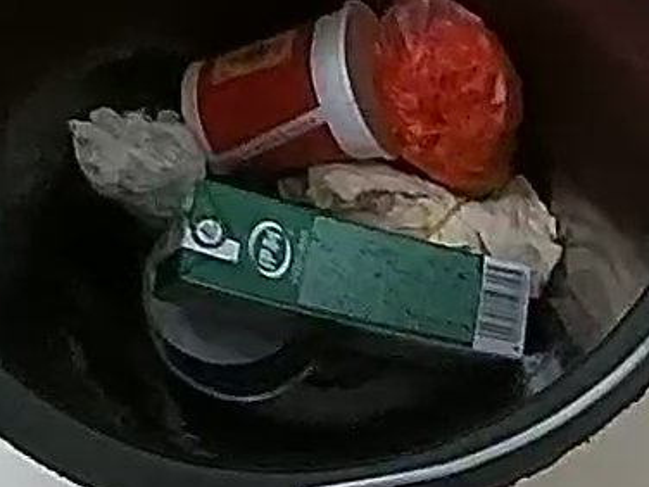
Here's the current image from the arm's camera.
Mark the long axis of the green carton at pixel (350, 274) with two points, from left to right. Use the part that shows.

(172, 220) and (531, 320)

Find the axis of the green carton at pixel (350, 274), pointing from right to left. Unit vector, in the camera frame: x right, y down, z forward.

[-0.92, -0.27, -0.28]

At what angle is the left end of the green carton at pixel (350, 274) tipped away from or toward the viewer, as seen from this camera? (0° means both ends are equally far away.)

toward by 18 degrees

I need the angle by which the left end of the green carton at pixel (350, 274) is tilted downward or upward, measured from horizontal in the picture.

up by 16 degrees

